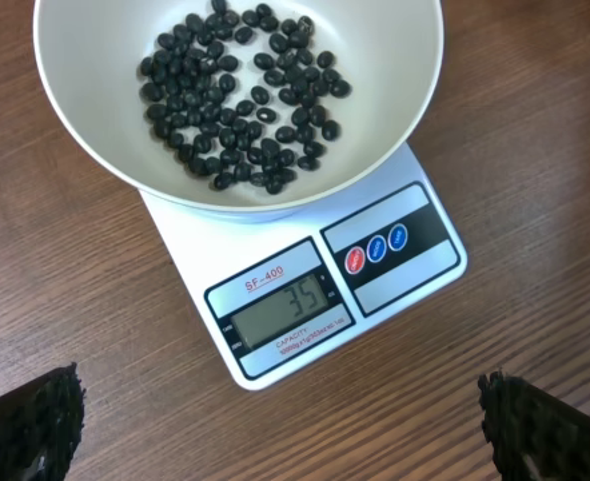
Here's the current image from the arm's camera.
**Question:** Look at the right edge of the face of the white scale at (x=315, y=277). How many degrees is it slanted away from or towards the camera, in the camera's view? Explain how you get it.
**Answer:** Normal (right, down, forward): x=0.11, y=-0.09, z=-0.99
Result: 9° away

